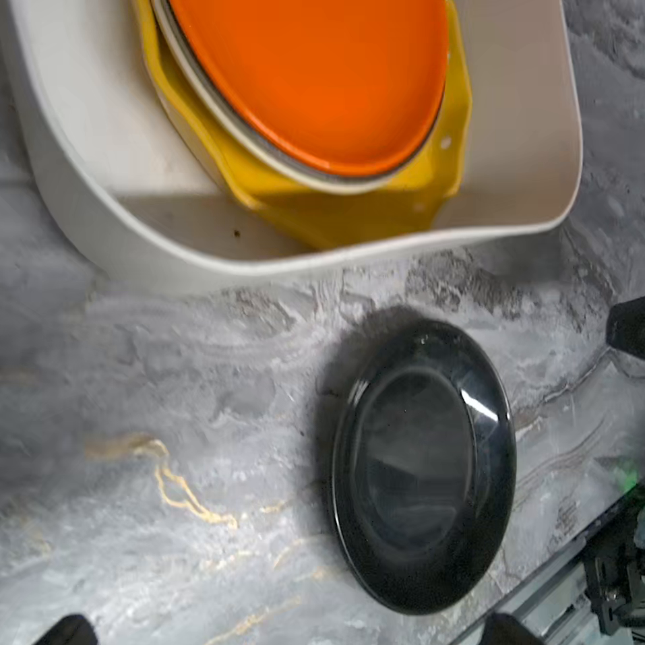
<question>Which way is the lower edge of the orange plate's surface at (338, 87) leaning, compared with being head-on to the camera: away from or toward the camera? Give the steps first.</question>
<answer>Normal (right, down, forward): (0.57, -0.21, -0.80)
Result: toward</answer>
